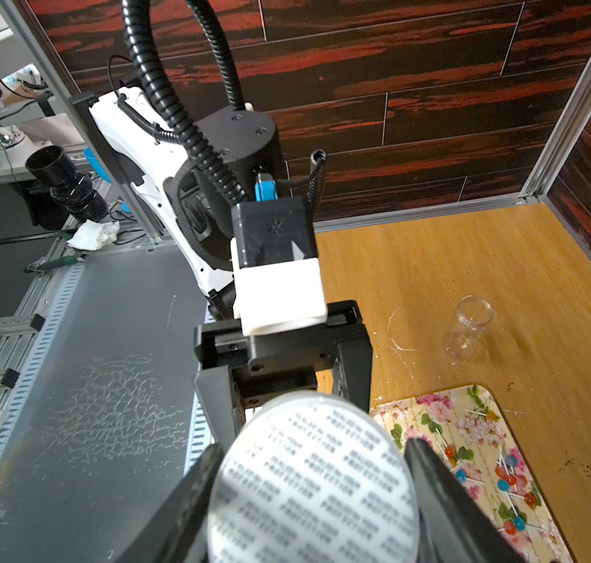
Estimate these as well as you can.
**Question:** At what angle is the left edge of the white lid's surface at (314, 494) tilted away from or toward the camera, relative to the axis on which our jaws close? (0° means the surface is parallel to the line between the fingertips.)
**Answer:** toward by 2 deg

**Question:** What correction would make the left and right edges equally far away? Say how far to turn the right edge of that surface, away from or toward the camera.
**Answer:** turn it toward the camera by 3 deg

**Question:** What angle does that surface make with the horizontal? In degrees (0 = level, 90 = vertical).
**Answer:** 17 deg

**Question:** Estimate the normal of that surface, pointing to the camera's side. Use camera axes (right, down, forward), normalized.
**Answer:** [0.00, -0.38, -0.93]

